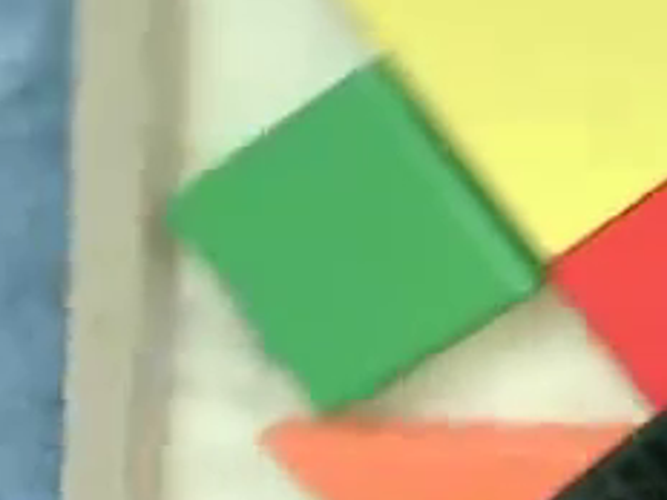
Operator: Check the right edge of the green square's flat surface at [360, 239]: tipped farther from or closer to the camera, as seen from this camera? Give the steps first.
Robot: Normal (right, down, forward): x=-0.48, y=0.23, z=-0.85
Result: Closer
